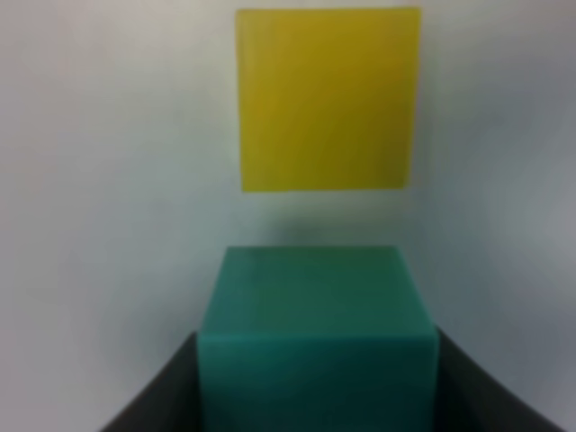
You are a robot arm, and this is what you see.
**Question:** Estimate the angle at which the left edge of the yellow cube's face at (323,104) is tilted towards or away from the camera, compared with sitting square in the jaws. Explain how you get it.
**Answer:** Normal (right, down, forward): (0.06, 0.28, -0.96)
Line between the fingertips: (1.00, 0.01, 0.03)
Result: Towards the camera by 2°.

